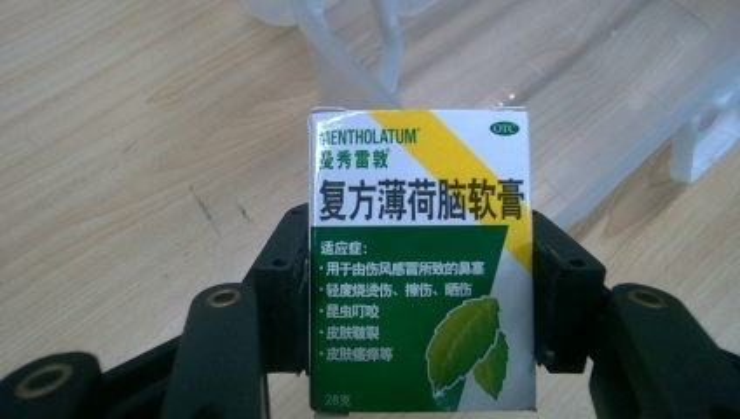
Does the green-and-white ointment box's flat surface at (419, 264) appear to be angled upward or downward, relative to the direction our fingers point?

up

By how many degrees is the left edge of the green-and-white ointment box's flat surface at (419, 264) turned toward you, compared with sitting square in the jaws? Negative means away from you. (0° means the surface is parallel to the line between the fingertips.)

-1

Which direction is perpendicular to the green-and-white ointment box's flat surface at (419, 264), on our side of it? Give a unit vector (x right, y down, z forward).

x=-0.02, y=-0.11, z=-0.99

